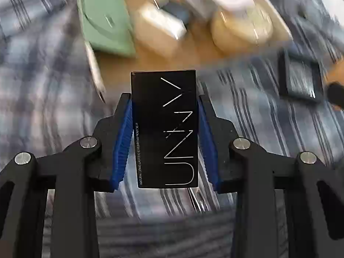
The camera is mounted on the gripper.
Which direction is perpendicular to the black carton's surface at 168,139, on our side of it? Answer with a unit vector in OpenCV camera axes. x=0.01, y=0.24, z=-0.97
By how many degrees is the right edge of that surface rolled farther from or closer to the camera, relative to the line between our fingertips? 2 deg closer to the camera
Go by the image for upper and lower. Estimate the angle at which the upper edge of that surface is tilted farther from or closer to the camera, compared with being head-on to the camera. 16 deg closer to the camera
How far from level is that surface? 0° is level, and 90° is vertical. 30 deg
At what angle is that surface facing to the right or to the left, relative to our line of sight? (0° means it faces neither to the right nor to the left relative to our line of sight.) 1 deg to the left
